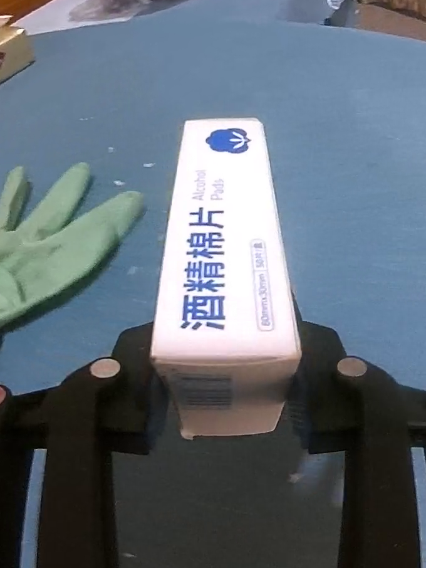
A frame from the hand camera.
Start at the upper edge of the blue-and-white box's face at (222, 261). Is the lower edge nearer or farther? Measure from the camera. Nearer.
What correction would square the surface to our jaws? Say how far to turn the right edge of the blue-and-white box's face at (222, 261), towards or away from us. Turn it away from us by 1°.
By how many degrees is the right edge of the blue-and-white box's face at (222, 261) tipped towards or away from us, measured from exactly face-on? Towards us by 1°.
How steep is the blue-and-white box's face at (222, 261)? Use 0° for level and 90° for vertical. 8°.
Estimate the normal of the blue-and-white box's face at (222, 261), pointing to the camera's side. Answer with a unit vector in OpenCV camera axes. [-0.03, -0.59, -0.81]
